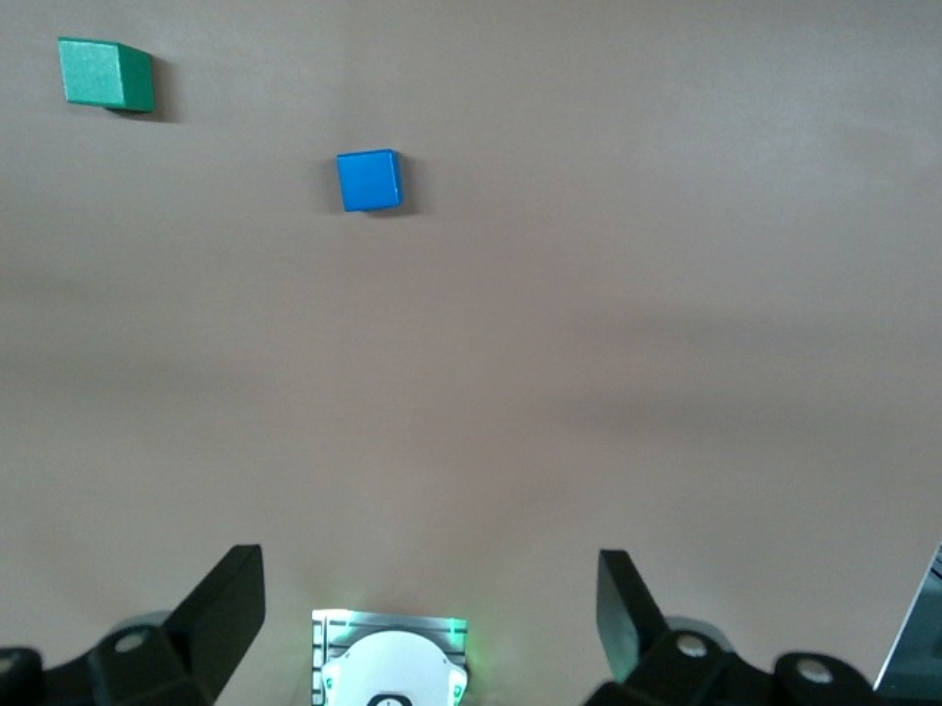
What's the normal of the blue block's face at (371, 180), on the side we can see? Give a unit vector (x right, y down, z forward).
[-0.03, 0.31, -0.95]

